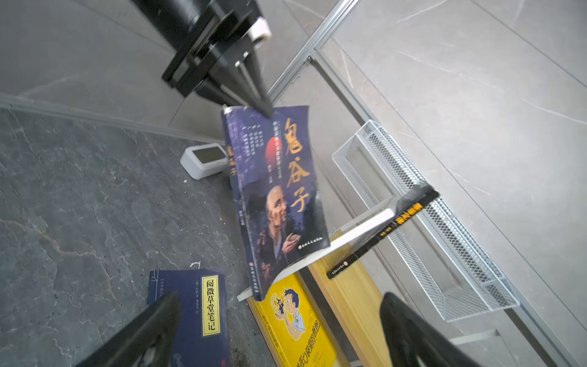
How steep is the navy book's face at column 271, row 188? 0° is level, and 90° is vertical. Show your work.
Normal (right, down, forward): [0.80, 0.06, -0.59]
Up: [0.70, -0.58, -0.41]
Result: 39°

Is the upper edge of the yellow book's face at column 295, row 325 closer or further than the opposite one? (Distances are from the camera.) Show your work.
Normal (right, down, forward): [0.67, -0.58, -0.46]
Result: Further

